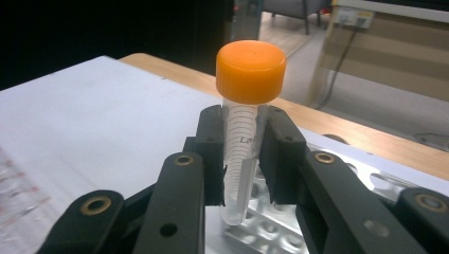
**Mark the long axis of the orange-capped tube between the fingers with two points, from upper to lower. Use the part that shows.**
(253, 41) and (235, 225)

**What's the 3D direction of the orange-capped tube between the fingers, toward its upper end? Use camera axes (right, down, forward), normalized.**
x=0.00, y=-0.69, z=-0.73

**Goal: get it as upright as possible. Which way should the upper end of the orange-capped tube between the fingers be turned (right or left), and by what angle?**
turn it right by 2 deg

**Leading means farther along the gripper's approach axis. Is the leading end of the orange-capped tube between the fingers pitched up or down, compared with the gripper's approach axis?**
down

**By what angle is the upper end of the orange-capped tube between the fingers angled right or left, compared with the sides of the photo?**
right by 6 deg

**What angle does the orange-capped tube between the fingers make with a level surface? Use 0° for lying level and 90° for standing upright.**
81 deg

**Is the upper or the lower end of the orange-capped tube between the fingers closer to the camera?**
upper

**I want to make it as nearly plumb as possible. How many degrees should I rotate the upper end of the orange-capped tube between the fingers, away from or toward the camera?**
turn it away from the camera by 9 deg

